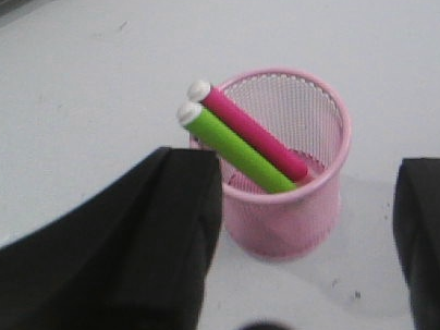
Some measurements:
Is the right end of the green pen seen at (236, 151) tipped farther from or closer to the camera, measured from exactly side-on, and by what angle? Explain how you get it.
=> Ends: right (290, 194); left (181, 107)
Axis, left to right (right, down, forward): [0.69, 0.53, 0.50]
Result: farther by 31 deg
